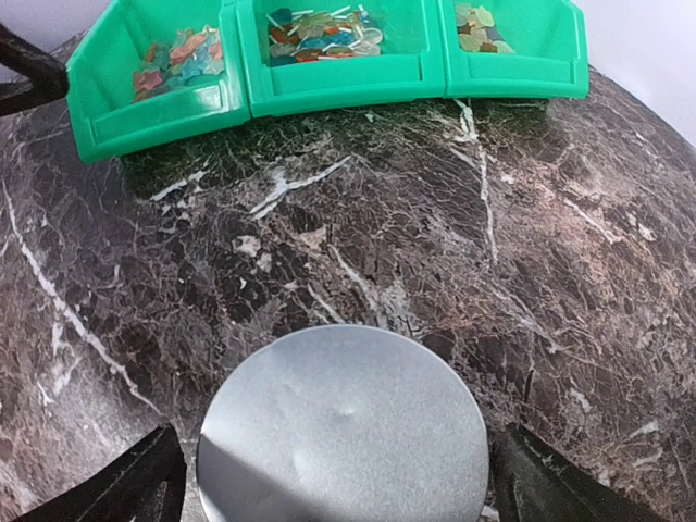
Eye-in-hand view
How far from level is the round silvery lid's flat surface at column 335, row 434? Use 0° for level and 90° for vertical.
1°.
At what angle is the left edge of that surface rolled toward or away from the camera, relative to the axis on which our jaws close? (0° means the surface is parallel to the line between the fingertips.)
2° away.
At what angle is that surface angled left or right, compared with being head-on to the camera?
3° left.
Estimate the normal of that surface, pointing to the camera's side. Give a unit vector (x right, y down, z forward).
x=-0.02, y=-0.48, z=-0.88
